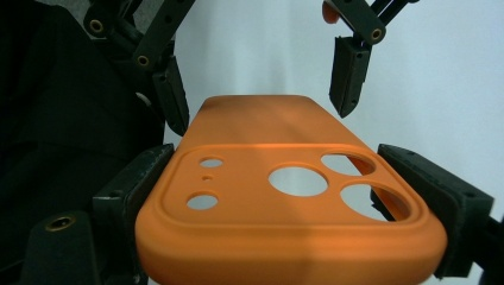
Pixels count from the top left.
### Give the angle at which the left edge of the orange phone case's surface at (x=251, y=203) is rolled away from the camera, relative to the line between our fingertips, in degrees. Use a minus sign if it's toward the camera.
-1

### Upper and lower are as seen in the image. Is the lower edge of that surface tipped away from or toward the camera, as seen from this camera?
Toward the camera.

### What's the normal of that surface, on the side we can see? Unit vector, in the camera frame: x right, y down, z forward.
[0.02, -0.89, -0.45]

